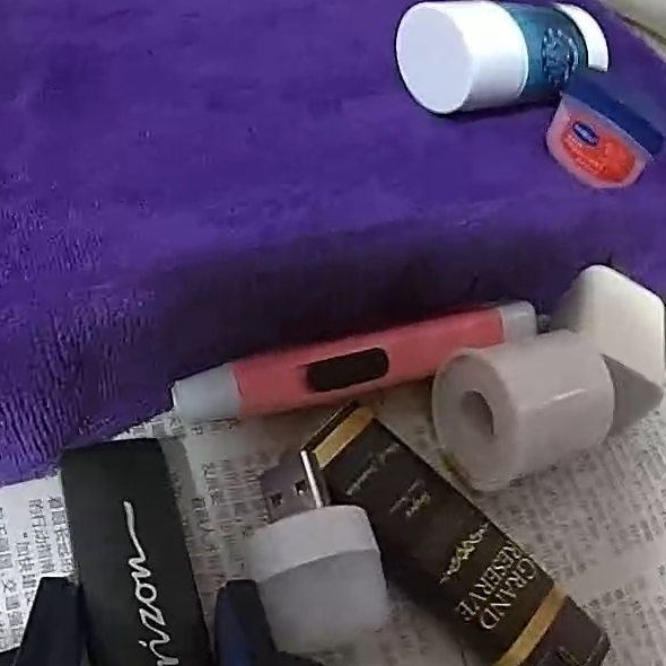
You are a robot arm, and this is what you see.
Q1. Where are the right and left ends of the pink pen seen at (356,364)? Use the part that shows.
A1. (537,316) and (175,411)

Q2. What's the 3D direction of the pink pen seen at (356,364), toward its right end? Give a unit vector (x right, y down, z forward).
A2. [0.91, -0.23, 0.36]

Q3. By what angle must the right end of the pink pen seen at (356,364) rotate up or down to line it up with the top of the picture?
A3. turn it 15° down

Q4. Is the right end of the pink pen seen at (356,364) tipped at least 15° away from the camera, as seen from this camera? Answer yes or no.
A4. yes

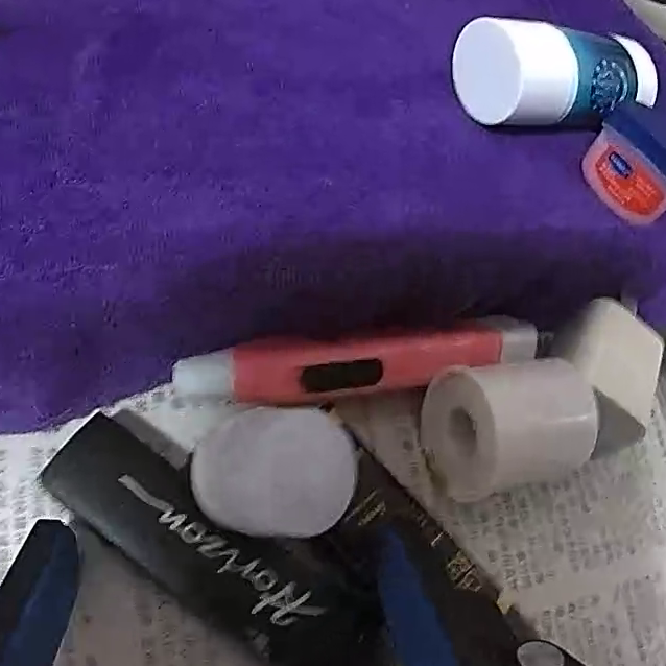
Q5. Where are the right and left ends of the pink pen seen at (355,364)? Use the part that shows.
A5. (536,338) and (173,389)

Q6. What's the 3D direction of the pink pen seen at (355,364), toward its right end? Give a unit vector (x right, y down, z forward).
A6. [0.95, -0.12, 0.30]

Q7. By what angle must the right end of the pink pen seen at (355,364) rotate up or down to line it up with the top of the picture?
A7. turn it 8° down

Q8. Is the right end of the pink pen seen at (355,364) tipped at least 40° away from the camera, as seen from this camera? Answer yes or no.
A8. no

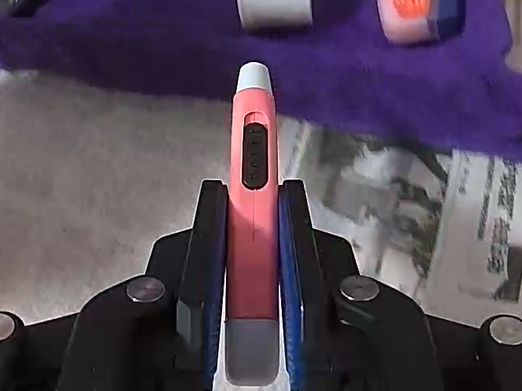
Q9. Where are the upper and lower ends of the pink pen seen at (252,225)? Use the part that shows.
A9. (253,63) and (252,385)

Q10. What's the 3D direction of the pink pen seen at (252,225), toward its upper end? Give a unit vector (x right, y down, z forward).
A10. [0.00, -0.92, 0.38]

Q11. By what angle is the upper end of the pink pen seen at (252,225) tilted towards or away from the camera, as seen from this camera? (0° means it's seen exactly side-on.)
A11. 21° away

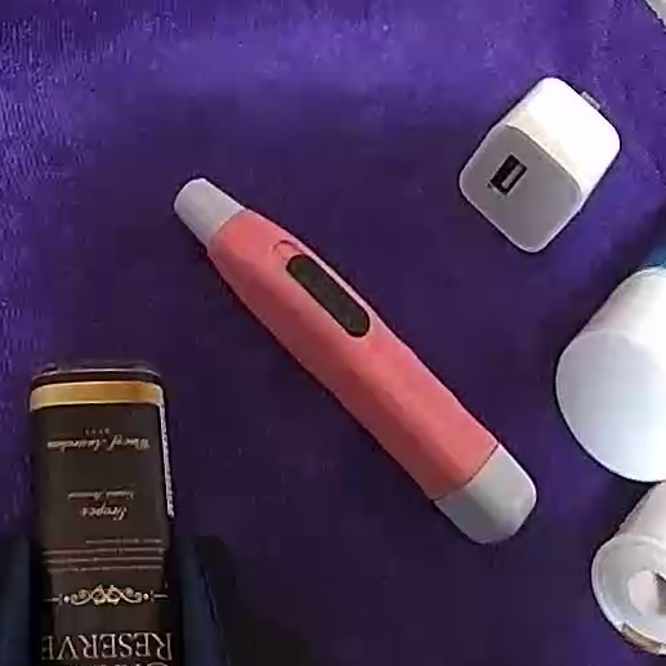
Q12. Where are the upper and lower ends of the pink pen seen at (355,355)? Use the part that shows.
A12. (182,188) and (518,529)

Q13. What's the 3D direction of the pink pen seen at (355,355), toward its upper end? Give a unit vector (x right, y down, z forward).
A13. [-0.71, -0.70, 0.06]

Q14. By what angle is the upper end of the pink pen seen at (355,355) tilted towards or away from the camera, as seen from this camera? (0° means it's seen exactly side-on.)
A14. 1° away

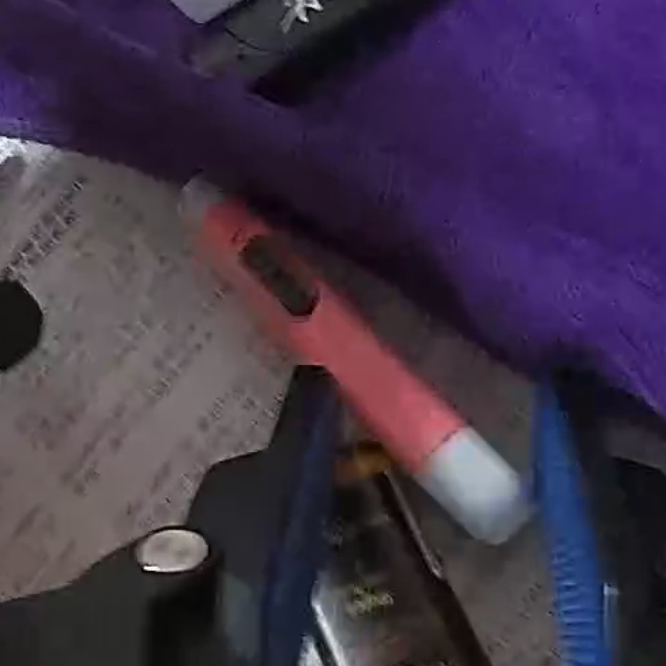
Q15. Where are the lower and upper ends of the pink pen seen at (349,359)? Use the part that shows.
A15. (521,525) and (185,185)

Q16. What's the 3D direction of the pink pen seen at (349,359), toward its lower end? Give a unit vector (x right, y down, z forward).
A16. [0.61, 0.62, -0.50]

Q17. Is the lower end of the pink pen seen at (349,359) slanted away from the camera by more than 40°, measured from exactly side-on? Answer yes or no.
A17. no

